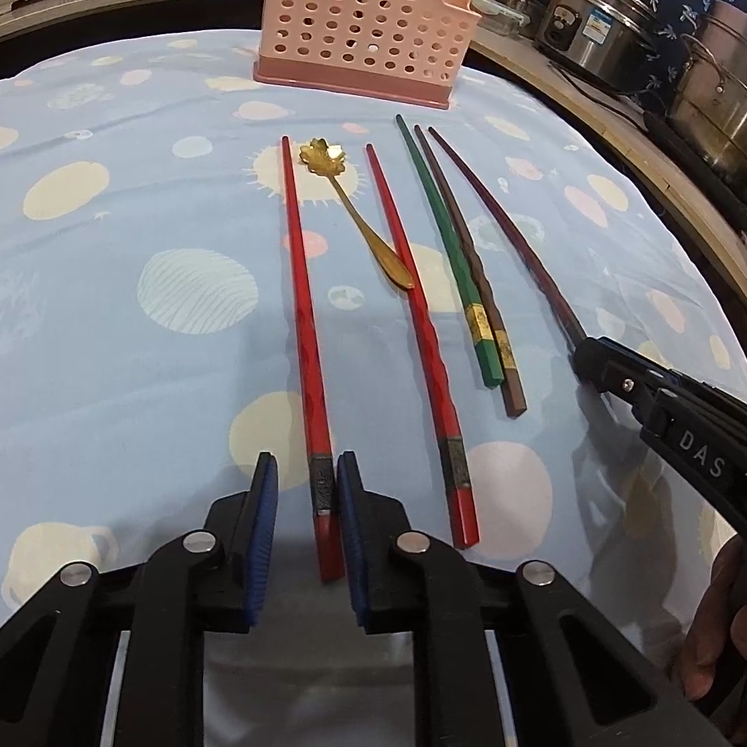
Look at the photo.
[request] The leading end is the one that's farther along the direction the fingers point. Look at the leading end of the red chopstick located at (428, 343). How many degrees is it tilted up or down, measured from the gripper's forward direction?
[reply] 42 degrees up
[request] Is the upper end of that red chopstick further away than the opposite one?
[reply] yes
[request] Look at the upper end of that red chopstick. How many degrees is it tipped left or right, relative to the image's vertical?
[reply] 14 degrees left
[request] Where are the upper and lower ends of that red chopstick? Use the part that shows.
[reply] (368, 144) and (467, 547)
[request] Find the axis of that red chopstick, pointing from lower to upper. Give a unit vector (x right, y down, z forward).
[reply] x=-0.13, y=-0.87, z=0.48
